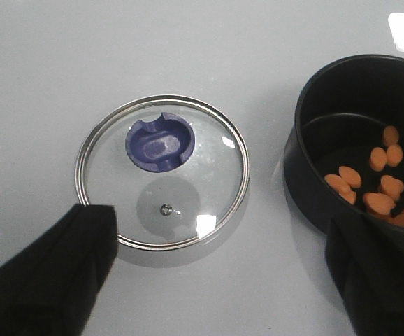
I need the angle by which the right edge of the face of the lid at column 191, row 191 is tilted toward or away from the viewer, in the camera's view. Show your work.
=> Normal (right, down, forward): [-0.01, -0.43, -0.90]
Result: 2° toward the viewer
